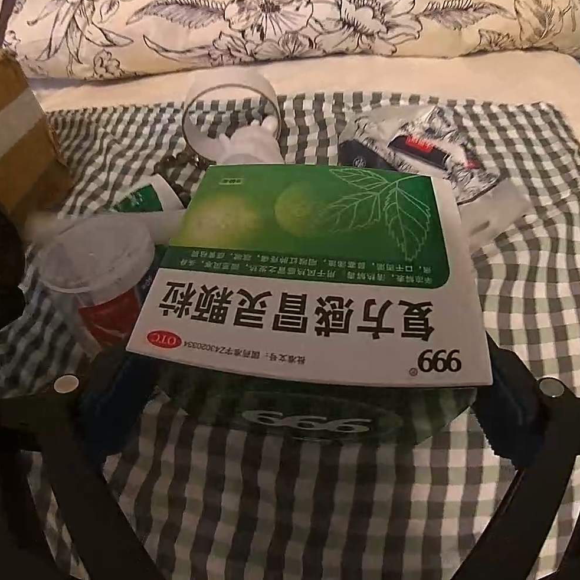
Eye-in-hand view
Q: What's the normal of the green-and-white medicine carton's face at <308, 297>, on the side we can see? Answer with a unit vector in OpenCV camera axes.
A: [-0.05, -0.54, -0.84]
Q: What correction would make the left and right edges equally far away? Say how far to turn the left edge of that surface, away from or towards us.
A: 0 deg.
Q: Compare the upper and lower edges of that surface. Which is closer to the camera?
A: The lower edge.
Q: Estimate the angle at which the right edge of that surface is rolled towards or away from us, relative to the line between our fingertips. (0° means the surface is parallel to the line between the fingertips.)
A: 0 deg.
